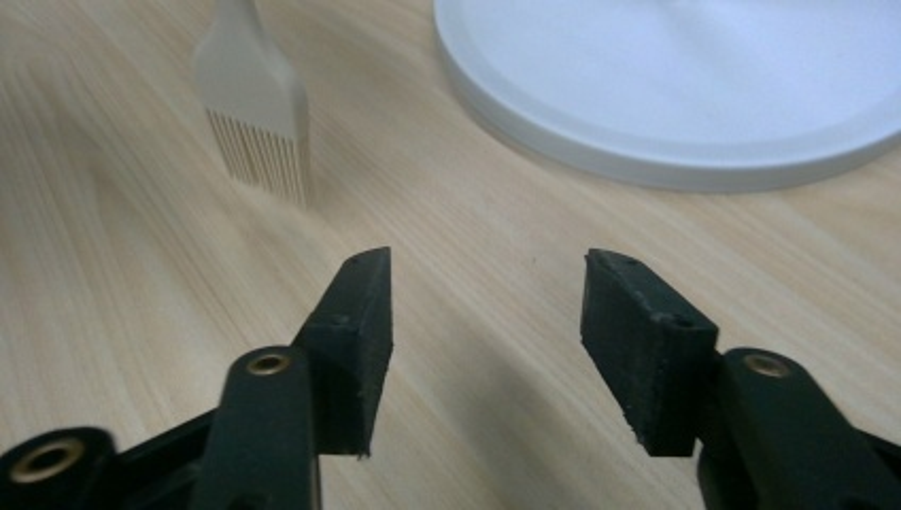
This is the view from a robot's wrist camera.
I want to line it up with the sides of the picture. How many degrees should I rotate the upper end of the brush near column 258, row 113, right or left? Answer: Turn it right by 18°
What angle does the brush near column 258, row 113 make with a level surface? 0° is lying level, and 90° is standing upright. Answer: 72°
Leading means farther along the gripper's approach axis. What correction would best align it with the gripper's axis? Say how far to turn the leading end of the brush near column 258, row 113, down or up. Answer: Turn it up by 66°
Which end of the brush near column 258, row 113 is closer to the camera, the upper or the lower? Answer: Upper
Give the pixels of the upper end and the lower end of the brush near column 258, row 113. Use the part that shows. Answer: column 221, row 0 and column 290, row 210
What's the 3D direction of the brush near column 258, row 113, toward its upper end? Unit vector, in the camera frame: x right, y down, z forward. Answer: [-0.04, -0.74, -0.67]
